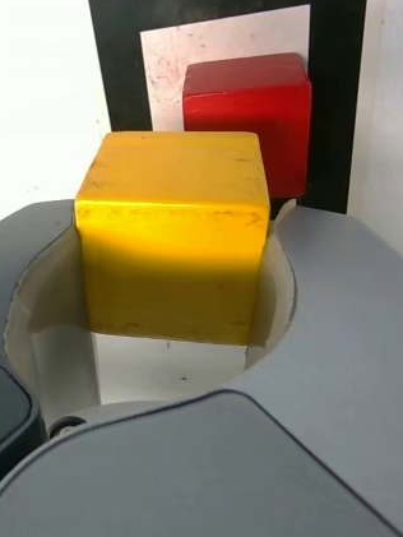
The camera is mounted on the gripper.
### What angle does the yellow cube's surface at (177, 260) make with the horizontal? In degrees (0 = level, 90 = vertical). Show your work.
Normal (right, down, forward): [-0.04, 0.53, -0.85]
Up: [-0.04, 0.59, -0.81]
Result: 4 degrees

